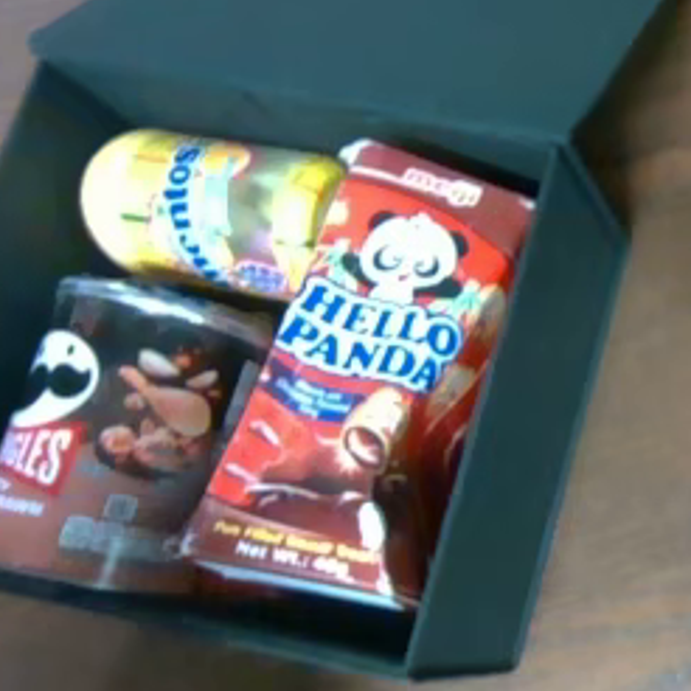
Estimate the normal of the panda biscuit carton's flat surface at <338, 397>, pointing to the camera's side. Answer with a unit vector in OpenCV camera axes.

[-0.36, -0.37, -0.86]

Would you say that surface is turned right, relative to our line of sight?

No

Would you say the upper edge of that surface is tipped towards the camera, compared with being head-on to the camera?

No

